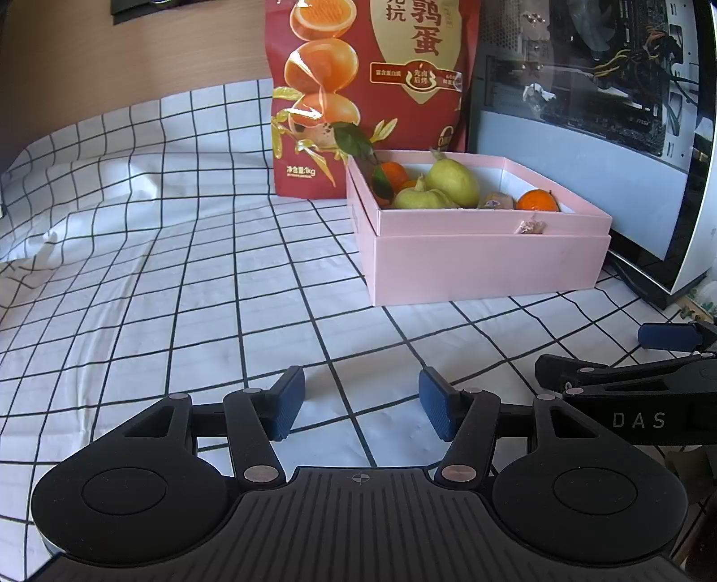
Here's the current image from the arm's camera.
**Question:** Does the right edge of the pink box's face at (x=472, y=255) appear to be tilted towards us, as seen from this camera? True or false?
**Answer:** False.

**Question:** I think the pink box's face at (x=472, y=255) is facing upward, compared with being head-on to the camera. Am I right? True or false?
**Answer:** False.

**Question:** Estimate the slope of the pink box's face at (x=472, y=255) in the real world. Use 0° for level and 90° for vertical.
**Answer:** 87°.

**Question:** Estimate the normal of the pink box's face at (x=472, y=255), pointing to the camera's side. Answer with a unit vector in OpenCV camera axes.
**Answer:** x=0.11, y=0.51, z=-0.85

